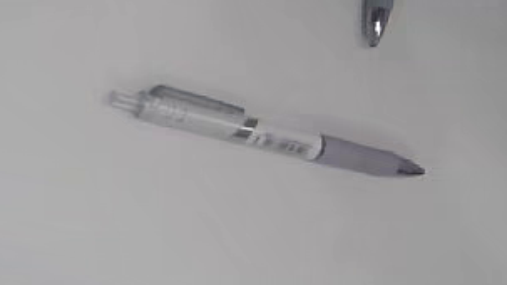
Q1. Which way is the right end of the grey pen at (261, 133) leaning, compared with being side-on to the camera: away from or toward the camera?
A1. away

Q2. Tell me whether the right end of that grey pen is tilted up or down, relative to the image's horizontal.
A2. down

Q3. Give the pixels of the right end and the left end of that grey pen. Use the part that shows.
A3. (423, 176) and (111, 93)

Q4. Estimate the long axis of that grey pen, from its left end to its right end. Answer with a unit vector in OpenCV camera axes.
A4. x=0.85, y=0.23, z=0.47

